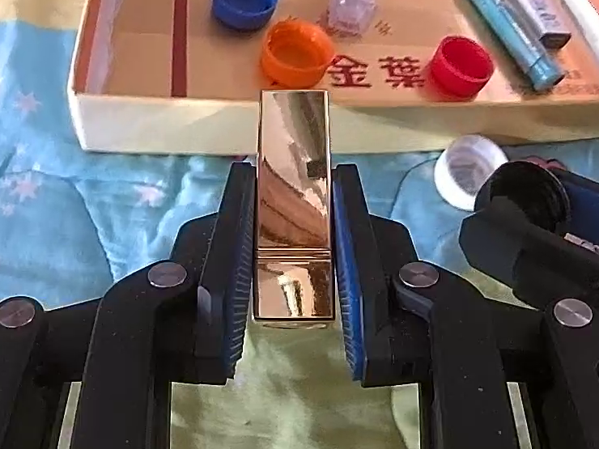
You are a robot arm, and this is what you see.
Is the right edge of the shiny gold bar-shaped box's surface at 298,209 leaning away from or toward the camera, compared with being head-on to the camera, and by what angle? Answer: away by 7°
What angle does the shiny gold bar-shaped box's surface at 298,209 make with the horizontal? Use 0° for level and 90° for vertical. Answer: 13°
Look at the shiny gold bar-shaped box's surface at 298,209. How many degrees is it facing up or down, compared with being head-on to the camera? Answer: up by 15°
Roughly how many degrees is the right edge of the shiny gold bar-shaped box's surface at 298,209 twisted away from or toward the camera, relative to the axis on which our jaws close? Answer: away by 6°
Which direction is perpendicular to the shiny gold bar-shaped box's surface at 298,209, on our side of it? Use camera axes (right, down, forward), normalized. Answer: [0.12, -0.23, -0.97]
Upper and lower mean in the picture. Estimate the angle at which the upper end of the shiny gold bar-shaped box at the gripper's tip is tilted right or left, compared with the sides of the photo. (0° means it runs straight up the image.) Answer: right by 1°
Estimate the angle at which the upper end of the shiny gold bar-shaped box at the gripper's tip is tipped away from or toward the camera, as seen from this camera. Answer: away by 16°
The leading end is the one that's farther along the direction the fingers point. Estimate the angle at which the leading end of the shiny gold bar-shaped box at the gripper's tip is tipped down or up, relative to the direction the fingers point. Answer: up by 41°
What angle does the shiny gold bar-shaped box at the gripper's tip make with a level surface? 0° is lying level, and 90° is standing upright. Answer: 12°
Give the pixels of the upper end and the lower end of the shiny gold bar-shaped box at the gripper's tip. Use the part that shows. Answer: 297,90 and 291,325
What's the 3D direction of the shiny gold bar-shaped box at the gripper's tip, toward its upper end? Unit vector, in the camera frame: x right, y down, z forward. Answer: [0.02, -0.97, 0.24]
